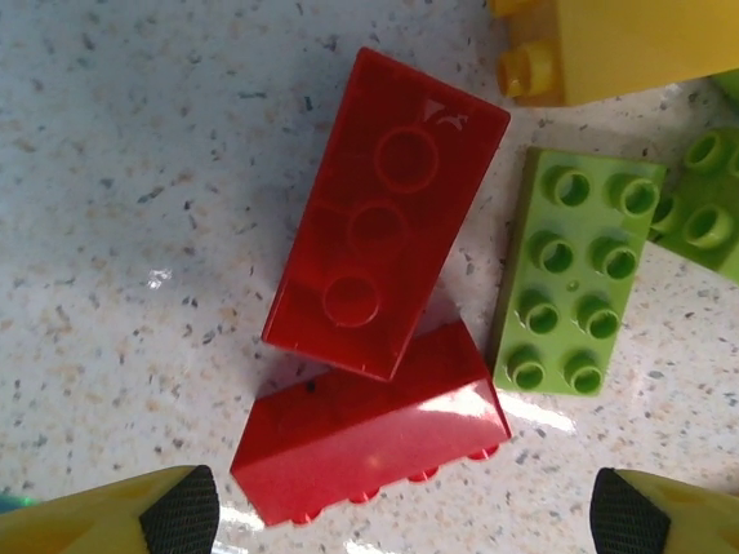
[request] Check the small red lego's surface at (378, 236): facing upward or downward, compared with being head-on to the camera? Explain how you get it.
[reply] Normal (right, down, forward): x=0.04, y=0.32, z=-0.95
Result: Downward.
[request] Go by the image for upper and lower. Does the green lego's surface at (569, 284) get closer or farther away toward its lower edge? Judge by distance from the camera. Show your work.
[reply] Normal (right, down, forward): x=-0.02, y=0.29, z=-0.96
Result: Farther away.
